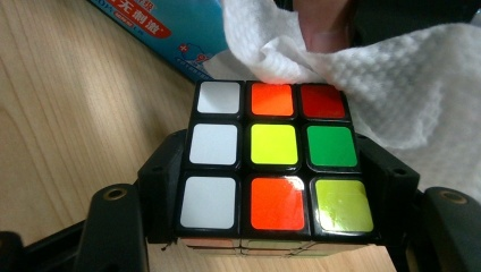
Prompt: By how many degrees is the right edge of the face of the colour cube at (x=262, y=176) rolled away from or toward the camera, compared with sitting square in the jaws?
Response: 1° toward.

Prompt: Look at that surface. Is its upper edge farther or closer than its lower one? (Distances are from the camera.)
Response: Farther.

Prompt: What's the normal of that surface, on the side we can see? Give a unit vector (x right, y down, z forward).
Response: x=-0.01, y=-0.53, z=-0.85

